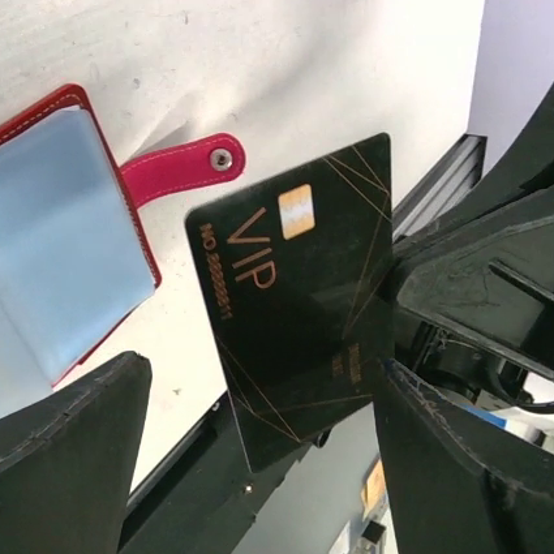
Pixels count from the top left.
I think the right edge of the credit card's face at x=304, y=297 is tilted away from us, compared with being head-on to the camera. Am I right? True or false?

true

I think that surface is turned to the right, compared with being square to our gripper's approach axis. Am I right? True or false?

true

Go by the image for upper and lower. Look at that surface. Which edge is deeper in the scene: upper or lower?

lower

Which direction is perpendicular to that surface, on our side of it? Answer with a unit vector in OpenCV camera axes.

[0.51, 0.39, -0.76]

